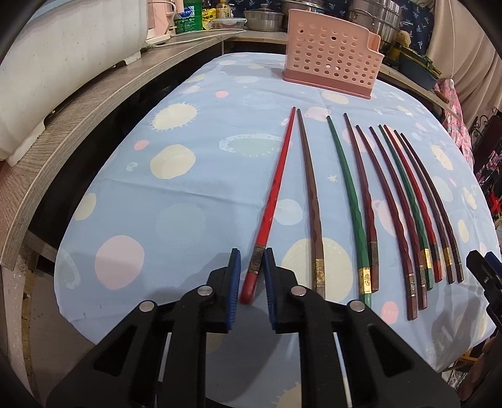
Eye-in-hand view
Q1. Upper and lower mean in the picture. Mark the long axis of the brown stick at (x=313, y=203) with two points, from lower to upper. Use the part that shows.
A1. (x=318, y=299) and (x=298, y=109)

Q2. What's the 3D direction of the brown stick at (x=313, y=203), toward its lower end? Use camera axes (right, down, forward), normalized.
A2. x=-0.09, y=0.83, z=-0.55

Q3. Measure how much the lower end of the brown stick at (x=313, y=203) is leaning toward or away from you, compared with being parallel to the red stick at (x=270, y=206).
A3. 2 deg away from me

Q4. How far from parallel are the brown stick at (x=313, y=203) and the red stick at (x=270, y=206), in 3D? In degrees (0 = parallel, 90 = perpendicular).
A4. 10 deg

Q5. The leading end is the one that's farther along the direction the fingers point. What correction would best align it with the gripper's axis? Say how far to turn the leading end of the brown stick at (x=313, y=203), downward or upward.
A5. turn it 41 deg downward

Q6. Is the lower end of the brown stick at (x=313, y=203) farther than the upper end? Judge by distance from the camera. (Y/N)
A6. N

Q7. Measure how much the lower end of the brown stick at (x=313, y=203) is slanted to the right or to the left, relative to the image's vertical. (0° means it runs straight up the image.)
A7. 6 deg to the right

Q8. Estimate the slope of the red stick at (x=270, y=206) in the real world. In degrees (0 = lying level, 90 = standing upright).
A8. 0 deg

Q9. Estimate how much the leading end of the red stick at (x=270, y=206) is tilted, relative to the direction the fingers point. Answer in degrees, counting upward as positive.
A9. 42

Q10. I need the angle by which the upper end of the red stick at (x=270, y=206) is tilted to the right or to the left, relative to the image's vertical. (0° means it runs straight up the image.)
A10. 14 deg to the right

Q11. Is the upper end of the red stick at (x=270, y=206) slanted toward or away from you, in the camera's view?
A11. away from me

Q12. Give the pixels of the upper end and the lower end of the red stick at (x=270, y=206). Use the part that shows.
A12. (x=294, y=106) and (x=243, y=304)

